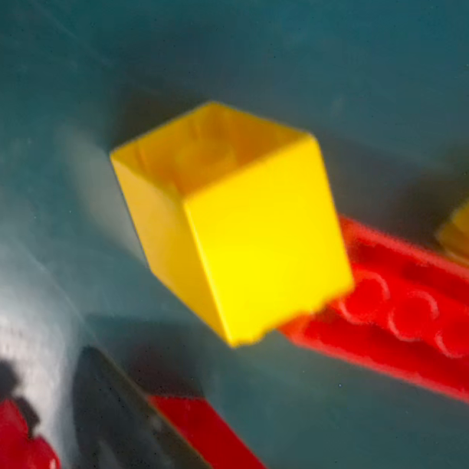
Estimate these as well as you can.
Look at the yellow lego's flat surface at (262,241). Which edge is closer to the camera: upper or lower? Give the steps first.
Normal (right, down, forward): [0.58, 0.40, -0.71]
Result: Upper

